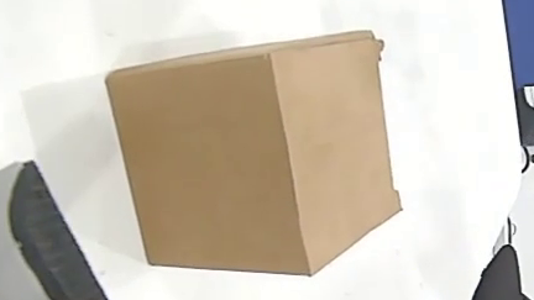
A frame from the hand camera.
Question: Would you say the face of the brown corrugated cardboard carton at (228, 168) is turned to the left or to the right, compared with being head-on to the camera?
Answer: Left

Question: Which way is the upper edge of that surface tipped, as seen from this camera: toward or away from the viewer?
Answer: Toward

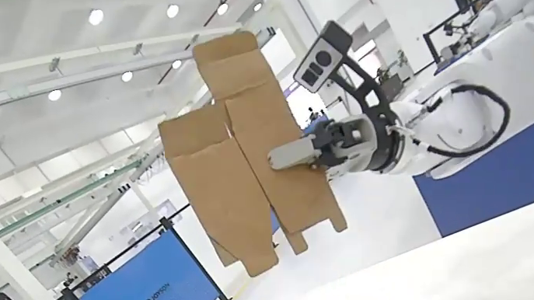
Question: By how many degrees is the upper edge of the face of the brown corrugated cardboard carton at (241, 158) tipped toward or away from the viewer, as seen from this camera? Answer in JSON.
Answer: {"direction": "away", "degrees": 29}

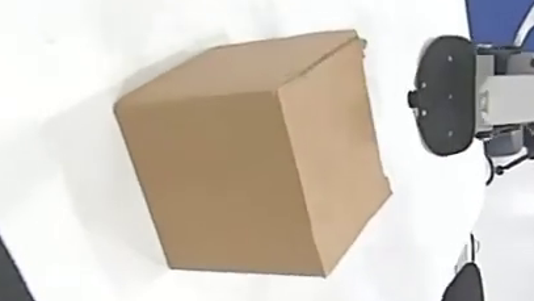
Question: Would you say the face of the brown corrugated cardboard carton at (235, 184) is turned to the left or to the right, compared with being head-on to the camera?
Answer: Left

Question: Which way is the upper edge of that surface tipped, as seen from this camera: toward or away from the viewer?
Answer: Toward

